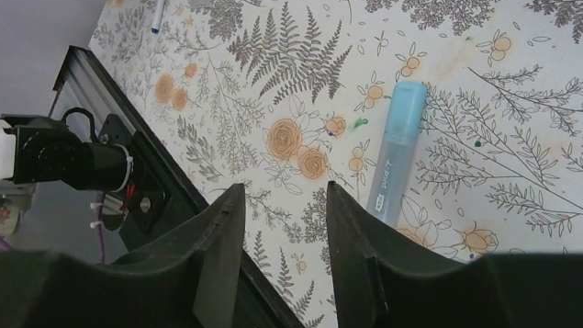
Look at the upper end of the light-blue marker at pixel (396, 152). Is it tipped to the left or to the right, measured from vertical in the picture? Right
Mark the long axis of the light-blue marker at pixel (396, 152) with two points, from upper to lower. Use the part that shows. (411, 81) and (380, 223)
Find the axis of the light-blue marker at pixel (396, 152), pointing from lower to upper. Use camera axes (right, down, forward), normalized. (0.19, -0.97, -0.13)
